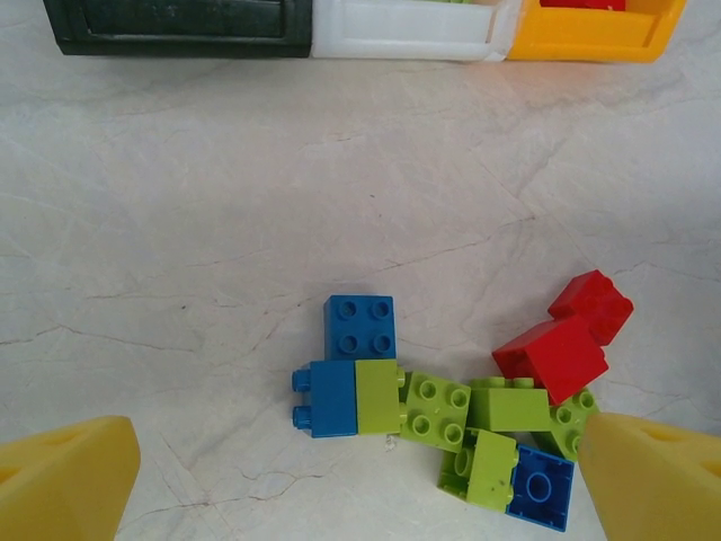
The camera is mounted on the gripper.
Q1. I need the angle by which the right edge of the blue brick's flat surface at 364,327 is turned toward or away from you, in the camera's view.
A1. Away from me by 13°

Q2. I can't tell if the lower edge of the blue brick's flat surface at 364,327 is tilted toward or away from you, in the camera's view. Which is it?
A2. Toward me

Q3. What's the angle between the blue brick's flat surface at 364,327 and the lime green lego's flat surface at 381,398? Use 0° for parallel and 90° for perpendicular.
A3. 3°

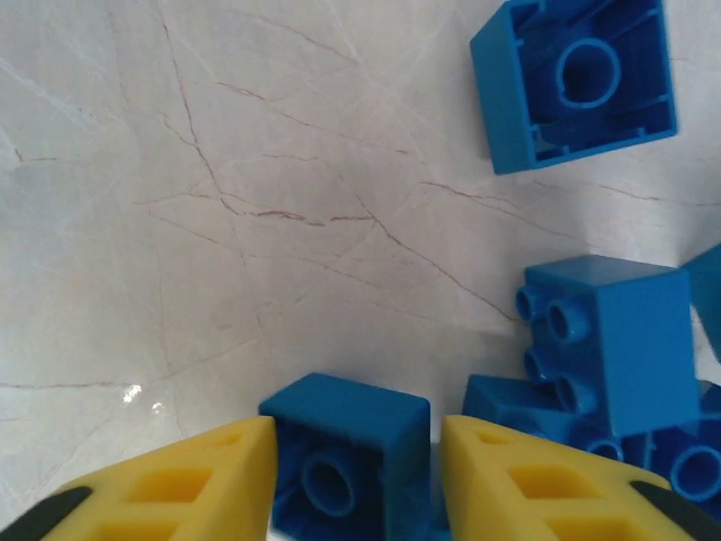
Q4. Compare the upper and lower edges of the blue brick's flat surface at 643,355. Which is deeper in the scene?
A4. The lower edge

